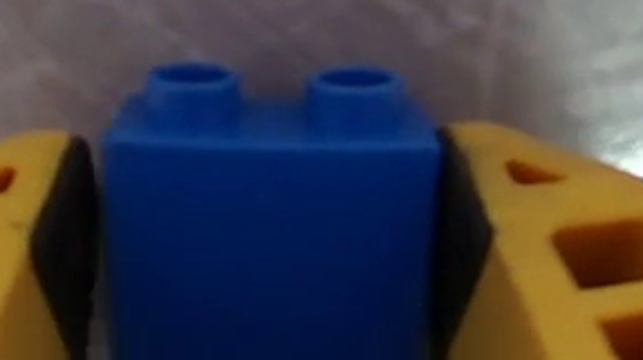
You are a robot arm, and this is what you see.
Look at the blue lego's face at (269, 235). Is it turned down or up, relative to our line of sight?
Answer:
down
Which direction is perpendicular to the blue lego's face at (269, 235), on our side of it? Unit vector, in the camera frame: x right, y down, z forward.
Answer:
(0.04, 0.41, -0.91)
